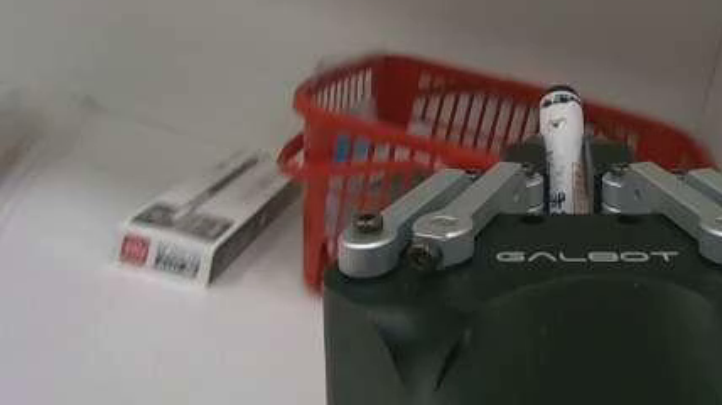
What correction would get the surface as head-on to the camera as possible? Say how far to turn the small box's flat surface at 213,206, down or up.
turn it down by 63 degrees
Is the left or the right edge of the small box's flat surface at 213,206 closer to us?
the left edge
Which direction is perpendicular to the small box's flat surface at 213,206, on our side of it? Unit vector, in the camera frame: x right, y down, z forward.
x=0.17, y=-0.89, z=-0.43
